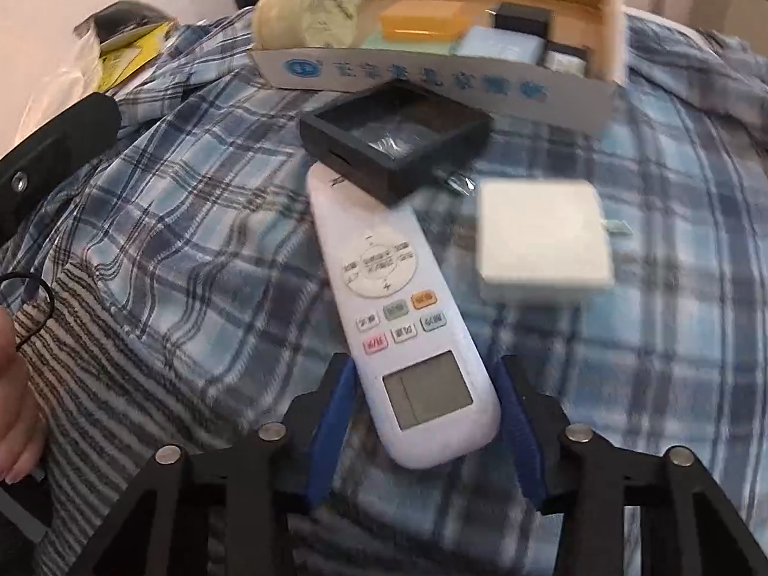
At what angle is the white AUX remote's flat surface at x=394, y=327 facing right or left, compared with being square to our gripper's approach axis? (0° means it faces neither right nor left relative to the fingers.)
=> left by 10 degrees
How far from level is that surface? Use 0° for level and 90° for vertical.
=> 1 degree
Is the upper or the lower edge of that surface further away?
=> upper
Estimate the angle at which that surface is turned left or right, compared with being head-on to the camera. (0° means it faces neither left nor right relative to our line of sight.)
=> left by 11 degrees
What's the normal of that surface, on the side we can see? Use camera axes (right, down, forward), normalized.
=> x=-0.21, y=-0.41, z=-0.89
